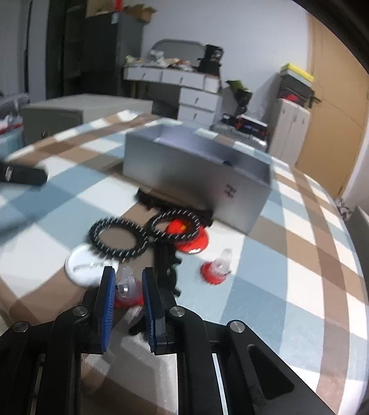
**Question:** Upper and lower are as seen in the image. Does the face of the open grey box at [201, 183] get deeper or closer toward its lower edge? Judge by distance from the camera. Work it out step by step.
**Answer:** Normal (right, down, forward): (-0.38, 0.44, -0.82)
Result: Deeper.

